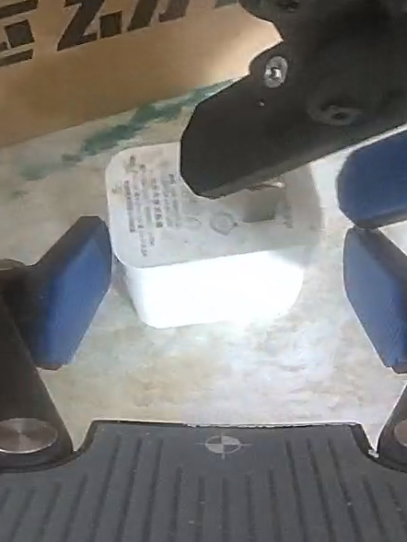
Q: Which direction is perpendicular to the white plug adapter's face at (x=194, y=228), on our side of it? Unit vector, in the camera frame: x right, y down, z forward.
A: [-0.08, -0.25, -0.97]
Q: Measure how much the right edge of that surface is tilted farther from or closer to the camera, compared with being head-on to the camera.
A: Closer by 5 deg.
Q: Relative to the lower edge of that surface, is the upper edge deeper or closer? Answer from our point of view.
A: Deeper.
